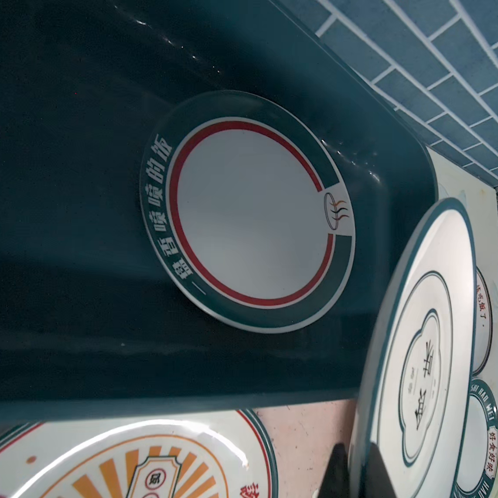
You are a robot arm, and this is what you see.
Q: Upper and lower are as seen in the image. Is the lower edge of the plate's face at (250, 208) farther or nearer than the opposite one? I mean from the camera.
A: Nearer.
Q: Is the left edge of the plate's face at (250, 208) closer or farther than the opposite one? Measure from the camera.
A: Closer.
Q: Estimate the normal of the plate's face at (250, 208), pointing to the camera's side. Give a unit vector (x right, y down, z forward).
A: (0.43, -0.19, -0.88)
